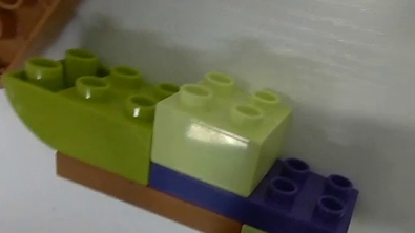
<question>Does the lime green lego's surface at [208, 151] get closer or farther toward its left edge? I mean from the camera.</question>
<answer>Farther.</answer>
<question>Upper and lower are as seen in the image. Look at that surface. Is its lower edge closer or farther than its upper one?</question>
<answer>Farther.</answer>
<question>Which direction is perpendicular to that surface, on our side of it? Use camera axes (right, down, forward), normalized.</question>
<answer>(-0.44, 0.31, -0.85)</answer>
